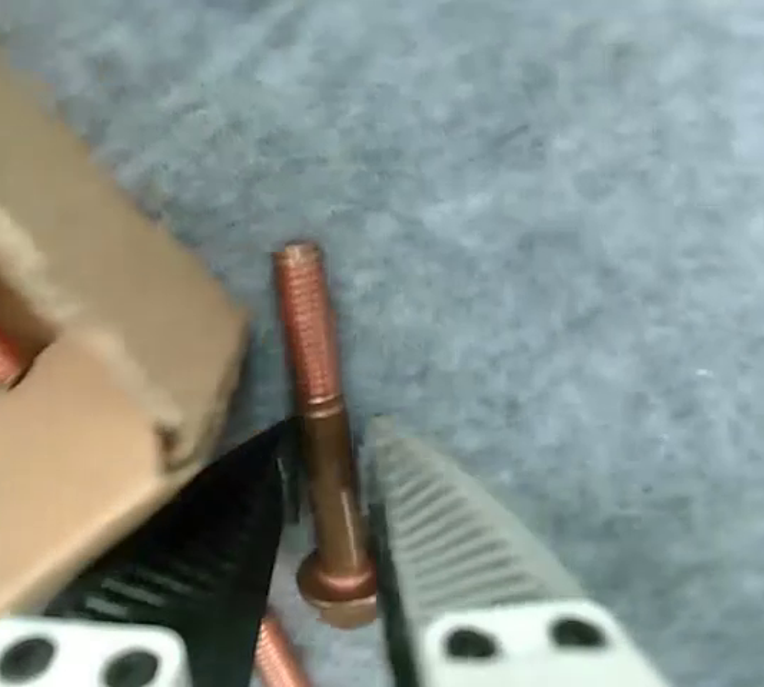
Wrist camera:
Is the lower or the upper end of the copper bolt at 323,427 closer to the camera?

The upper end

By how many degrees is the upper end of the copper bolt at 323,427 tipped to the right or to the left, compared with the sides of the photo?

To the left by 7°

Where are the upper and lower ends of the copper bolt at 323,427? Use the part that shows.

300,242 and 348,627

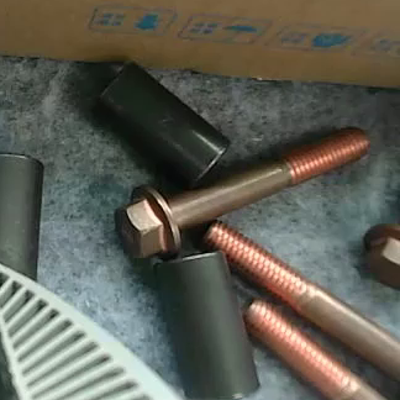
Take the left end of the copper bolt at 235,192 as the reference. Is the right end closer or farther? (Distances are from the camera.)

Farther

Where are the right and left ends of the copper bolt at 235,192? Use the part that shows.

368,139 and 120,236

